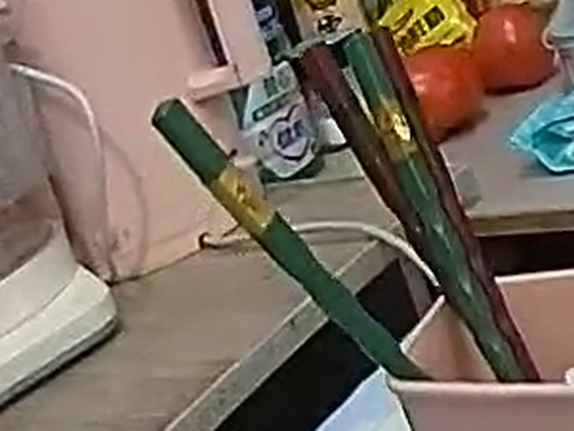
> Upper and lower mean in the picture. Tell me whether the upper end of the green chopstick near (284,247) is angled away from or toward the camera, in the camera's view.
Toward.
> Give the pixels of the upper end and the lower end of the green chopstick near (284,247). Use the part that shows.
(158,104) and (417,385)
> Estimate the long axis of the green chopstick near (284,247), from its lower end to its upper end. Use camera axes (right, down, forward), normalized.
x=-0.65, y=-0.67, z=-0.36
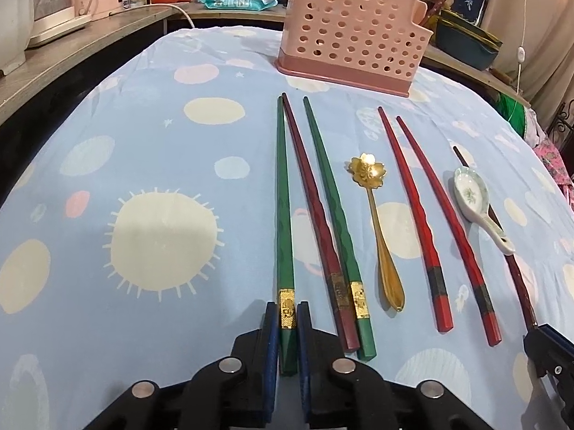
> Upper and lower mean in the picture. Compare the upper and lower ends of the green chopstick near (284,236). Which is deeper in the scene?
Upper.
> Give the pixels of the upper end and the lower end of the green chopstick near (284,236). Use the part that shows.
(279,96) and (289,376)
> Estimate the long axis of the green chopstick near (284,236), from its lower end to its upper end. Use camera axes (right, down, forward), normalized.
x=-0.03, y=-0.75, z=0.66
